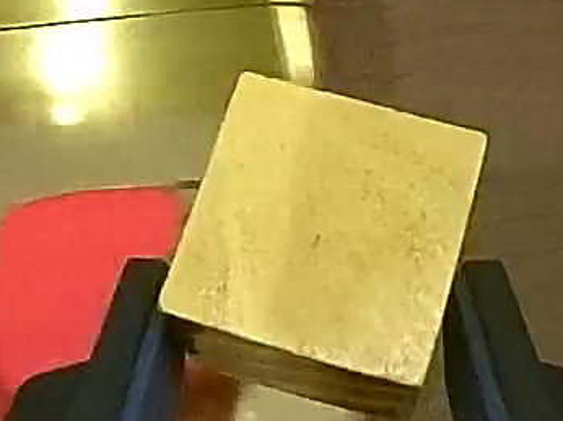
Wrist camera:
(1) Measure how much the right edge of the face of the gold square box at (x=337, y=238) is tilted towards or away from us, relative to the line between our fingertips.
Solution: 3° towards.
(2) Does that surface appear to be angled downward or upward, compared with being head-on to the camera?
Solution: Up.
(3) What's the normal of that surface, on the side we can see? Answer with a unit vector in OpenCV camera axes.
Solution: x=-0.06, y=-0.29, z=-0.96
